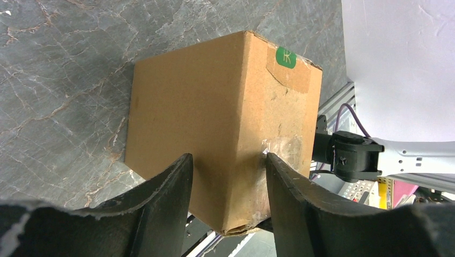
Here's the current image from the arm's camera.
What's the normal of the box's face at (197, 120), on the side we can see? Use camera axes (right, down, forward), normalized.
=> x=-0.75, y=-0.05, z=-0.66
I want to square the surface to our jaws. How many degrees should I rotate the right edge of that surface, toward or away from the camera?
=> turn it away from the camera by 48 deg
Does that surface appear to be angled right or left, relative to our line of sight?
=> left
